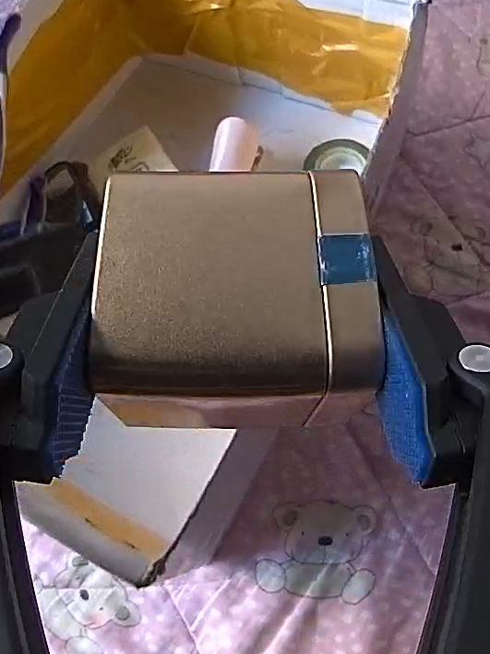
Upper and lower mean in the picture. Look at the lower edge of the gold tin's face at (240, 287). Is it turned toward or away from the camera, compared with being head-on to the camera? Toward the camera.
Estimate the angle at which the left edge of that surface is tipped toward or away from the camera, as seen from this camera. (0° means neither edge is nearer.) 0°.
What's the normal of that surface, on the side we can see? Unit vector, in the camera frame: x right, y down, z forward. x=0.01, y=-0.27, z=-0.96
